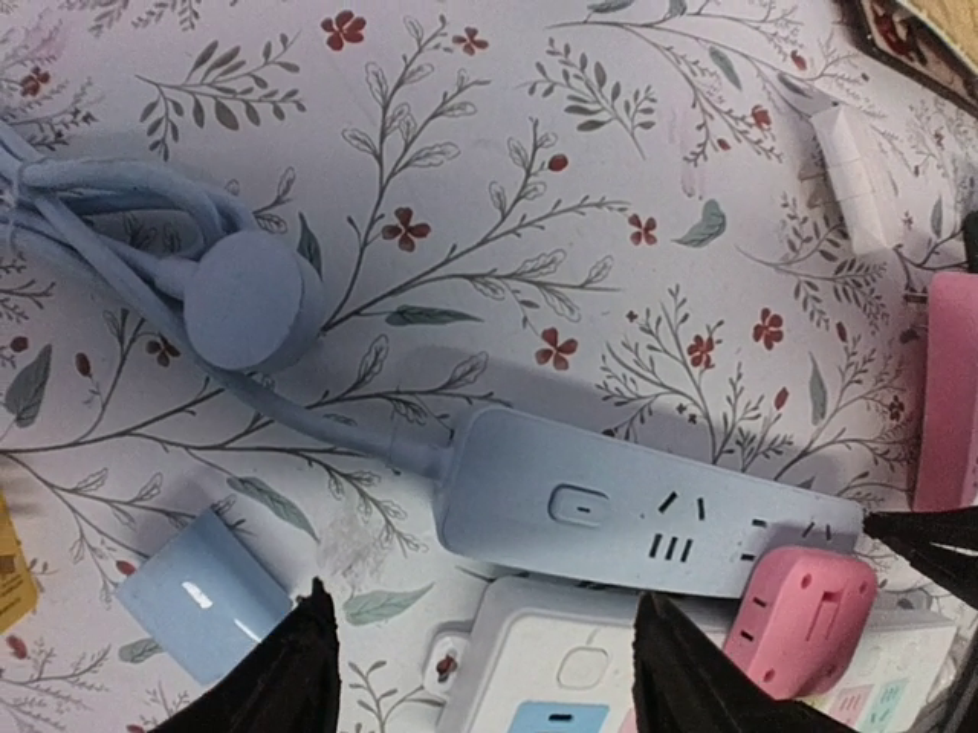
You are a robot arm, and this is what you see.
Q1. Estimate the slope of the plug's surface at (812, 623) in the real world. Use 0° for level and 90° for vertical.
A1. 5 deg

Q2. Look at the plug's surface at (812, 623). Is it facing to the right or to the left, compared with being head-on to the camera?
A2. right

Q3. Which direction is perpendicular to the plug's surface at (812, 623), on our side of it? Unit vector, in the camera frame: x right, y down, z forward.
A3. (0.23, -0.06, -0.97)

